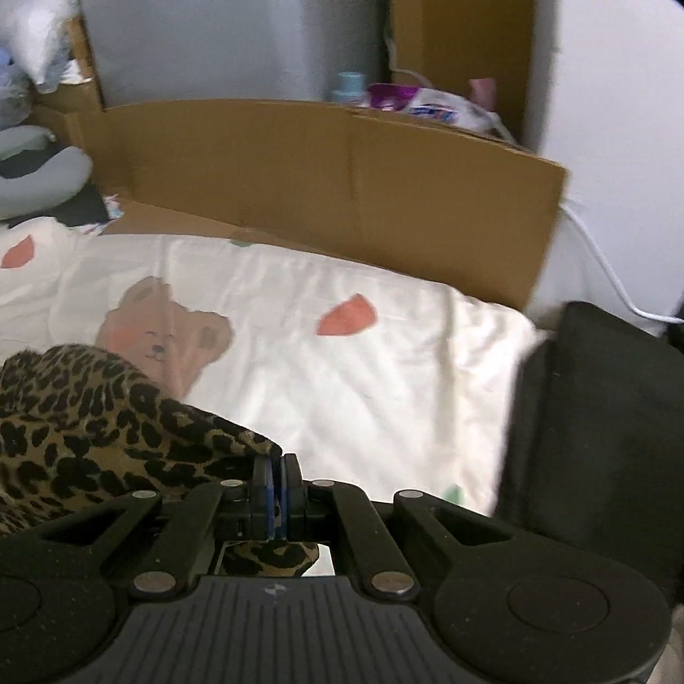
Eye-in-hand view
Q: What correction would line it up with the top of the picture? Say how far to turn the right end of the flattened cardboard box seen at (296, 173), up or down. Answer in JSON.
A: {"turn": "up", "degrees": 12}
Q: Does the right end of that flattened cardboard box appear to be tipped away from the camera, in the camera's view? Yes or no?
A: No.
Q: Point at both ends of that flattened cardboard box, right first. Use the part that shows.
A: (548, 257) and (32, 146)
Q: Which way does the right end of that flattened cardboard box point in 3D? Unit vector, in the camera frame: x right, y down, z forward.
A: [0.86, 0.39, -0.31]
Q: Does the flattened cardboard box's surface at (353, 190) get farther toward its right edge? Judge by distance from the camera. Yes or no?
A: No.
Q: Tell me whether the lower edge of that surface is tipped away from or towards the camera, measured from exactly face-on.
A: Away.
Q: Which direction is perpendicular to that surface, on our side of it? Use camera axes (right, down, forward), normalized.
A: [-0.51, 0.64, -0.58]
